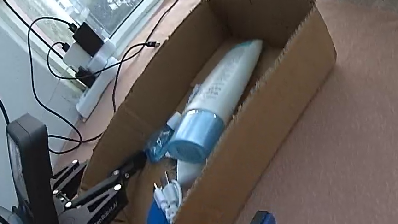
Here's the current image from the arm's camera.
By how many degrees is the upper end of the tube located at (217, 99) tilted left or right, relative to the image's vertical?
Right by 31 degrees.
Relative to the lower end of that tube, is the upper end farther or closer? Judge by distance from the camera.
Farther.
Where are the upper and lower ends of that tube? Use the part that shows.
(257, 38) and (182, 164)
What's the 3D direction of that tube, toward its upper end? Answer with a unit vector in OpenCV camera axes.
(0.44, -0.72, 0.54)
